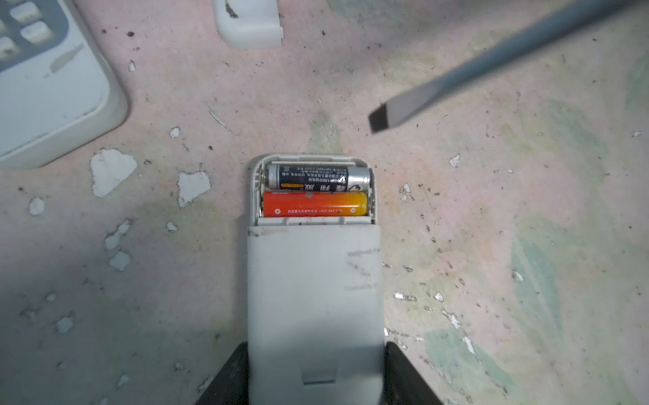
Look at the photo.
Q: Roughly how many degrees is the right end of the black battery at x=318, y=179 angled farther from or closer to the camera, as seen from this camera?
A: Farther by 5 degrees
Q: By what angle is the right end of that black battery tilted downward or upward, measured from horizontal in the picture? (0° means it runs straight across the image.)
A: Down by 1 degree
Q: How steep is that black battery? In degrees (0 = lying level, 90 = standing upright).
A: 0 degrees
